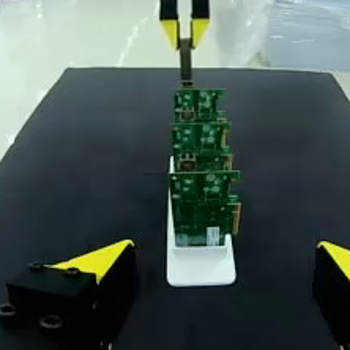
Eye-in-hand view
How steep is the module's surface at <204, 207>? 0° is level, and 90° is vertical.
88°
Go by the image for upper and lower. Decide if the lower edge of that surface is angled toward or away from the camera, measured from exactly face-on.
away from the camera
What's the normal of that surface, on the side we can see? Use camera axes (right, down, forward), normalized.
x=-0.01, y=0.66, z=-0.75
